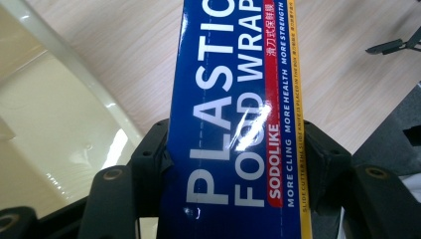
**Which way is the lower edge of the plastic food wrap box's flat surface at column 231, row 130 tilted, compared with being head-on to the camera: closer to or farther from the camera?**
closer

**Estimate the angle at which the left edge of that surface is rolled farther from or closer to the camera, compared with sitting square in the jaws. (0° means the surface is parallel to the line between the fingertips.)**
0 degrees

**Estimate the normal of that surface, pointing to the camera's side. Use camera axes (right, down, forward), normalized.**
x=0.00, y=-0.30, z=-0.96

